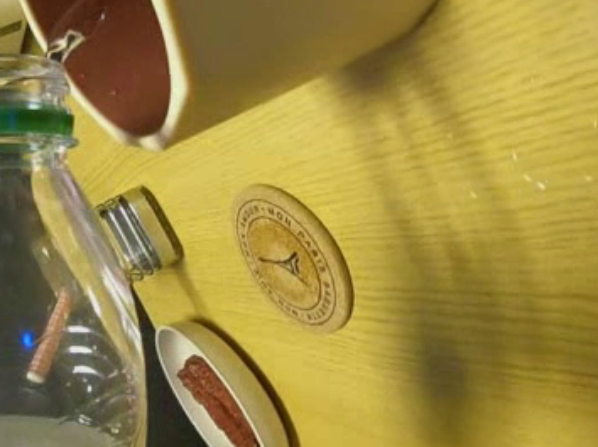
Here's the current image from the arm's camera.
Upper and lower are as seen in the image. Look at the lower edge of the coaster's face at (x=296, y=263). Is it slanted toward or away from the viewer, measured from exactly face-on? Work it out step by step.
Normal (right, down, forward): [-0.73, 0.46, -0.51]
Result: away
